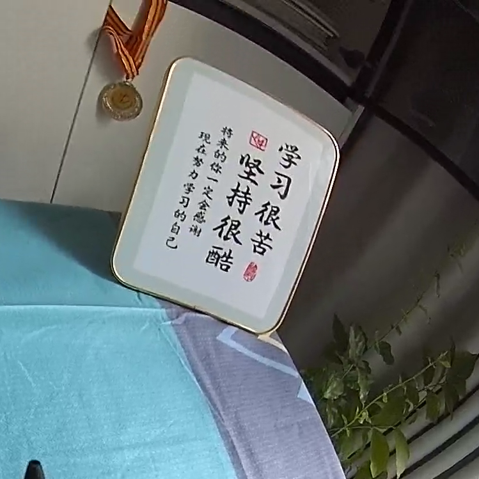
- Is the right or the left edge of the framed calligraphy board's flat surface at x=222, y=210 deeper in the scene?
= right
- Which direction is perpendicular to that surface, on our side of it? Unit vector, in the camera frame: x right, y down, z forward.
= [0.42, 0.12, -0.90]
